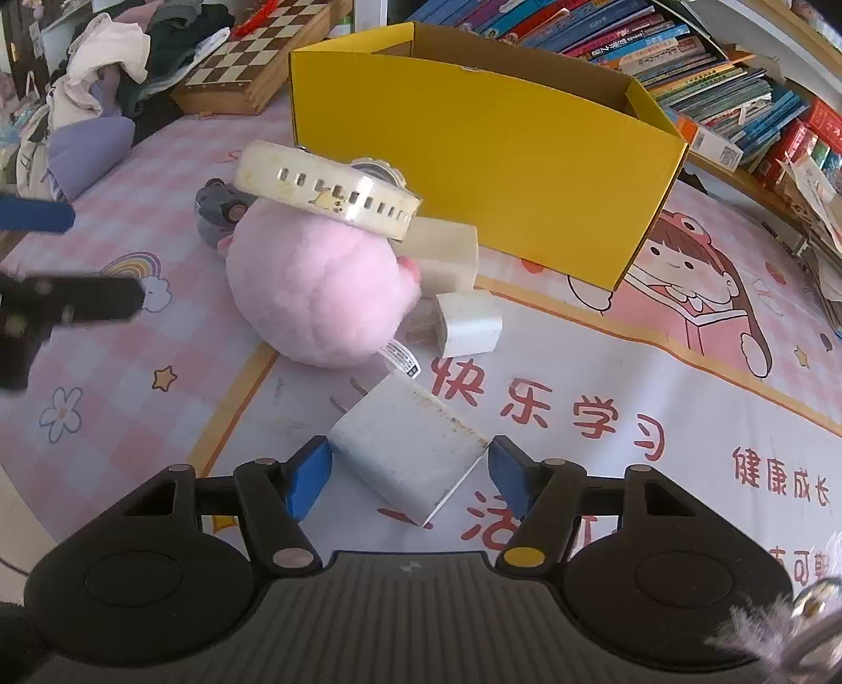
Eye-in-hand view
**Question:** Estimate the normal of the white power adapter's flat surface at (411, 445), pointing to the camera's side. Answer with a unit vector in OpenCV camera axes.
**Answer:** (0.06, -0.56, -0.82)

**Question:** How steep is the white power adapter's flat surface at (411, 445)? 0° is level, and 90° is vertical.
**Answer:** 3°

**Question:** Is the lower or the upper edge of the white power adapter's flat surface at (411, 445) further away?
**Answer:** Upper

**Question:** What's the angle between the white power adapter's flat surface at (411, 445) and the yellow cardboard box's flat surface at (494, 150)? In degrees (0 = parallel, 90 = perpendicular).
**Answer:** 88°

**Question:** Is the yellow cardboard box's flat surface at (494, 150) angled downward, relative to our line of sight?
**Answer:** Yes

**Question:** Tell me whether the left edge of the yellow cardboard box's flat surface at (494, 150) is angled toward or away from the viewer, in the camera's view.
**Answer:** Away

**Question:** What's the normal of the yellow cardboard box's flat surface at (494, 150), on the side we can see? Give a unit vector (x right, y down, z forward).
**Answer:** (-0.34, 0.74, -0.58)

